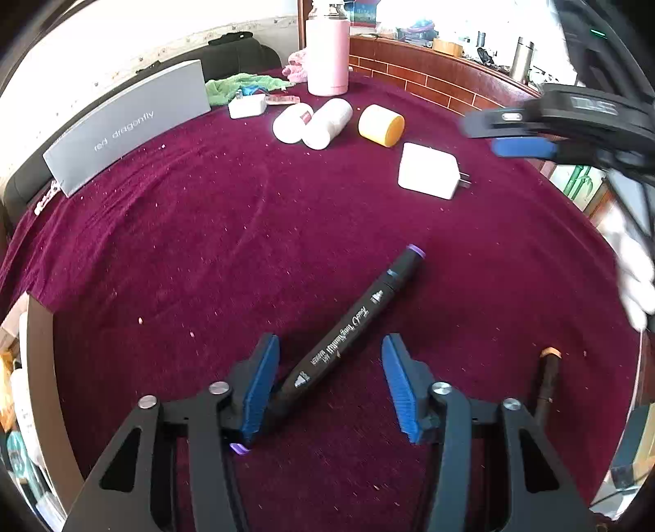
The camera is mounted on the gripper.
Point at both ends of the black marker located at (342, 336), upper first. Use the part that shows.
(418, 247) and (261, 419)
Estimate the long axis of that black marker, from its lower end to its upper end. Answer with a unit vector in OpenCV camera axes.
(0.67, -0.62, 0.41)
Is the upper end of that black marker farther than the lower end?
yes
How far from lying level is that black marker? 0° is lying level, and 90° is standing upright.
1°
